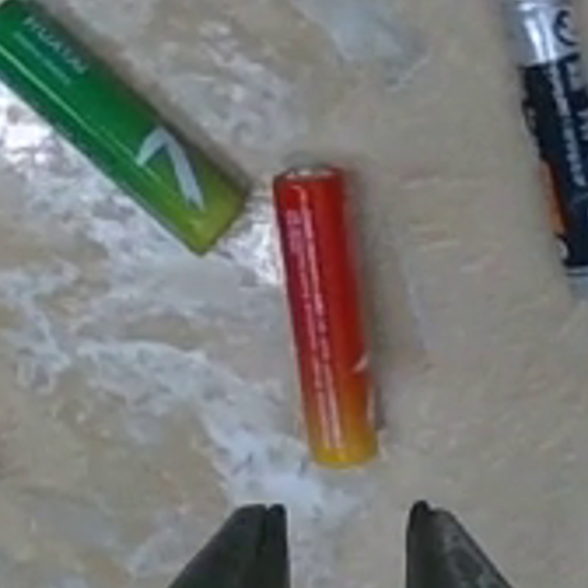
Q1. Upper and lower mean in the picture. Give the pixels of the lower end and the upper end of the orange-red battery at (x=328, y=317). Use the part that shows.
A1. (x=347, y=467) and (x=309, y=165)

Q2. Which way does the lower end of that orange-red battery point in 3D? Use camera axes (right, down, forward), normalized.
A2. x=0.13, y=0.95, z=0.29

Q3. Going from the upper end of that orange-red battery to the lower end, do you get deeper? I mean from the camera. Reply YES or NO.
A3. YES

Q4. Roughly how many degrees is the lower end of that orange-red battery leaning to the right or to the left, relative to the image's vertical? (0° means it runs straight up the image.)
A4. 7° right

